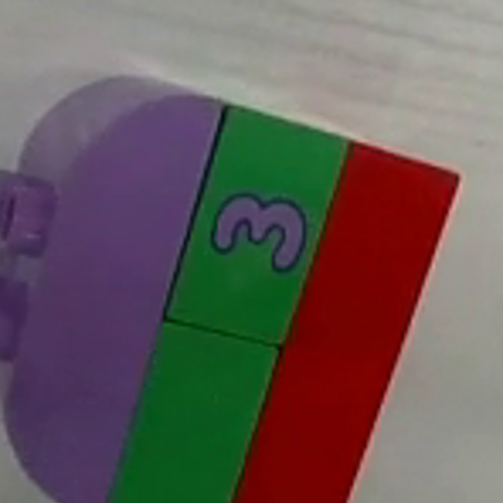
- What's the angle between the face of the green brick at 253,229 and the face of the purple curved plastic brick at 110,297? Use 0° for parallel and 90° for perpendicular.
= 1 deg
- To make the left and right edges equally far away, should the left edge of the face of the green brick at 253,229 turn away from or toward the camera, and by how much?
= Turn it 22 deg away from the camera
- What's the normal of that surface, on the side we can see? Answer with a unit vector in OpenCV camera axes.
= (0.36, 0.19, -0.91)
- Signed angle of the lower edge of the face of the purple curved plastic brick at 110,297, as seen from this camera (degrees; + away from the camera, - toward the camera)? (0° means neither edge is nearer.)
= 14
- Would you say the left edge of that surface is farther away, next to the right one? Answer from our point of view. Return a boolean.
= False
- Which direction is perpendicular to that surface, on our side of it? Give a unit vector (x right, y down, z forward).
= (0.35, 0.20, -0.92)
